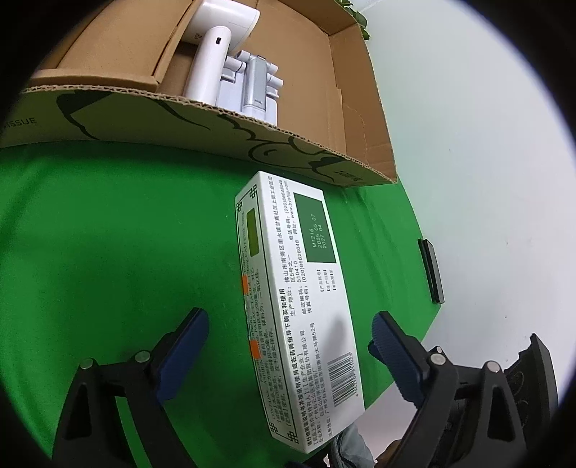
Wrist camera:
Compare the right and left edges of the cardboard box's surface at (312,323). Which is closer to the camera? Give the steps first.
Normal (right, down, forward): [0.59, -0.35, -0.73]
Result: the left edge
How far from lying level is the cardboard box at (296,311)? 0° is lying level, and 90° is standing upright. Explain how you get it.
Ends: upper (269,169); lower (325,449)
Axis, lower to upper (right, down, forward): [-0.19, -0.93, 0.33]
Up: [0.64, -0.34, -0.69]
Result: 2 degrees
